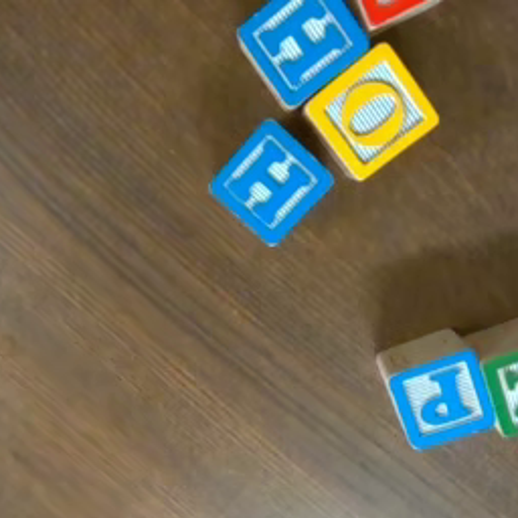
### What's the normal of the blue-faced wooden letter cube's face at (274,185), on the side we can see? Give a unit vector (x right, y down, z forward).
x=0.01, y=0.20, z=-0.98

